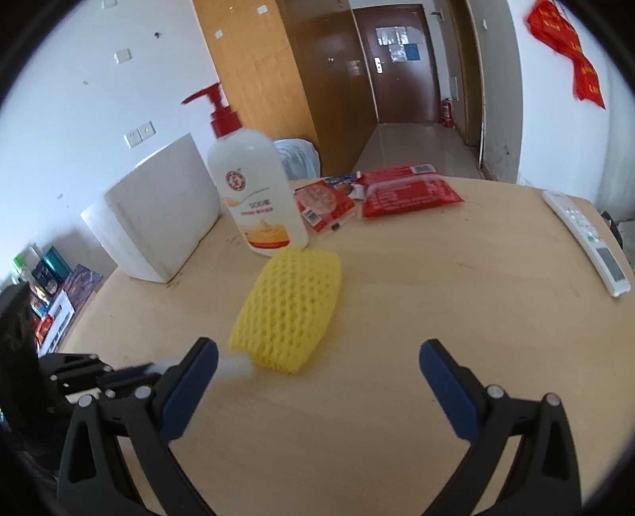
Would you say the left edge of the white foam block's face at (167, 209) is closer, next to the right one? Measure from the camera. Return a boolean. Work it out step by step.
Normal (right, down, forward): [0.93, 0.05, -0.36]
Result: True

